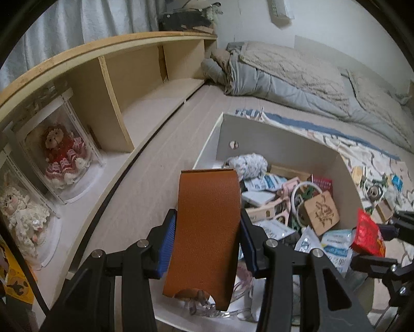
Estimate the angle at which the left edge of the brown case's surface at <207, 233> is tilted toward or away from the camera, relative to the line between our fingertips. Away by 4 deg
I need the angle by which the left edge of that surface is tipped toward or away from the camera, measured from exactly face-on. Away by 3 deg
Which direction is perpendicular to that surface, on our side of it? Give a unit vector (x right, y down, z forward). [-0.05, -0.40, -0.92]
